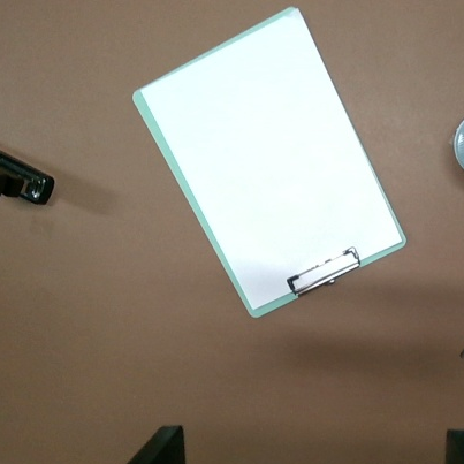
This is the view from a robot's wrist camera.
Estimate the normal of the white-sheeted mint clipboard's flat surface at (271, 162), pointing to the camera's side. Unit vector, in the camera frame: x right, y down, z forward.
[-0.26, 0.07, -0.96]

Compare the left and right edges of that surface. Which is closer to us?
Right.

